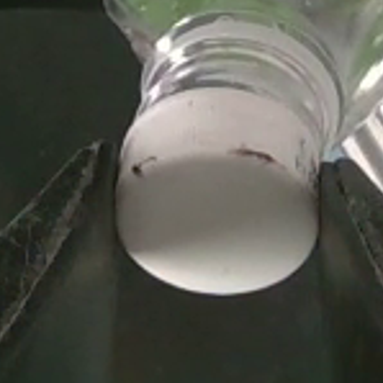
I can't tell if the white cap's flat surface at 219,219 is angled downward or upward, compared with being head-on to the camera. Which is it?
downward
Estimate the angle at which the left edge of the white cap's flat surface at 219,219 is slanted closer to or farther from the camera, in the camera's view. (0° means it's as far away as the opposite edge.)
farther from the camera by 4°
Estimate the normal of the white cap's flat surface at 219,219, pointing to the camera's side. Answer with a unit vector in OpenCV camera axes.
x=-0.07, y=0.63, z=-0.78
